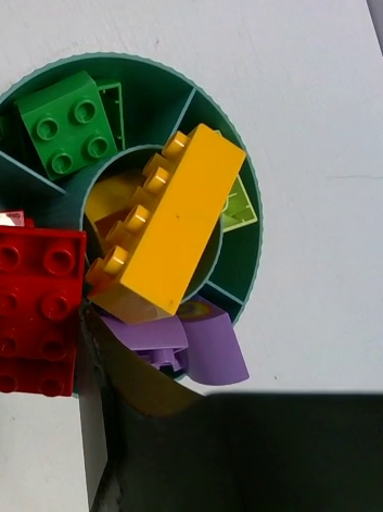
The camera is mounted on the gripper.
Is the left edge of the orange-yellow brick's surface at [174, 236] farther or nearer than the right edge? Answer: Nearer
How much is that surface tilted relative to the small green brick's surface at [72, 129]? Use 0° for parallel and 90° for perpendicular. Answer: 26°
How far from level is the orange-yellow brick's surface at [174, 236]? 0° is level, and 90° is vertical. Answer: 8°
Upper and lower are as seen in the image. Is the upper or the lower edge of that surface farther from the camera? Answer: The upper edge
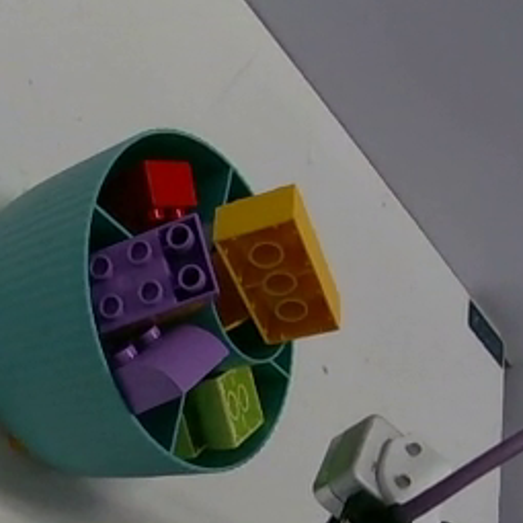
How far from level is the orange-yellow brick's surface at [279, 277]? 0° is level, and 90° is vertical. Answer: 80°
